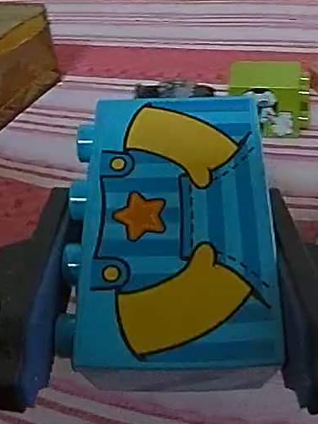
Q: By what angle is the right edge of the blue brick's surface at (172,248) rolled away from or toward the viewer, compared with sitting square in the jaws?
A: toward by 3 deg
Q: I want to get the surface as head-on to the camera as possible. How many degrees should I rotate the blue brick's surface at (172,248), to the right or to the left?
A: turn it right by 2 deg
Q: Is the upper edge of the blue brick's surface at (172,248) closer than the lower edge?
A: no
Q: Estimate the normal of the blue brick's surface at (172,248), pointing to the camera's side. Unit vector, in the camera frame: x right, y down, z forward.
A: (-0.05, -0.48, -0.88)
